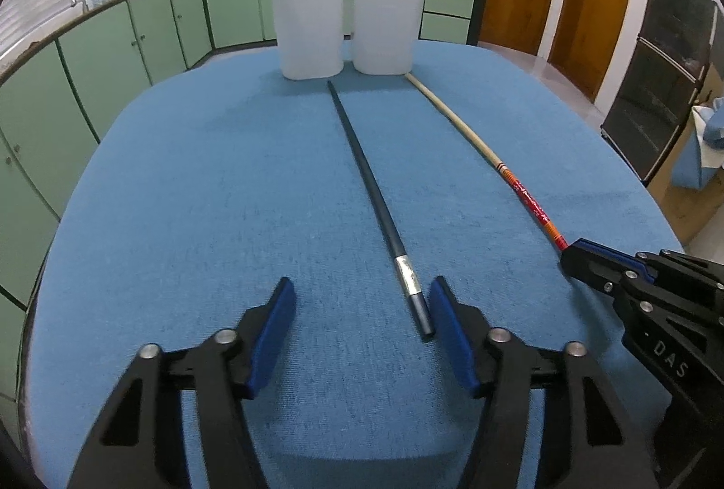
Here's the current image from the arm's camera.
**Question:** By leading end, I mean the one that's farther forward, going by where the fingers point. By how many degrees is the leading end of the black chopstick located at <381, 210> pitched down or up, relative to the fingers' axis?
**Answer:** up by 36°

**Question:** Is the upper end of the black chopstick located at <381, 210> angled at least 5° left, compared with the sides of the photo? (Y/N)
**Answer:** Y

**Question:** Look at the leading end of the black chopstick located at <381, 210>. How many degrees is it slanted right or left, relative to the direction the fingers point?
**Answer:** left by 18°

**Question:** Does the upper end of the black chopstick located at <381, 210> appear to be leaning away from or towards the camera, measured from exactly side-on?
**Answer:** away

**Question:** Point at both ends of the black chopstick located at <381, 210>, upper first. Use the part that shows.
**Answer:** <328, 82> and <430, 339>

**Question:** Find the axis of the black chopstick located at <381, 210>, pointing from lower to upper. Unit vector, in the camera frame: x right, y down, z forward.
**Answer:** x=-0.26, y=-0.82, z=0.50

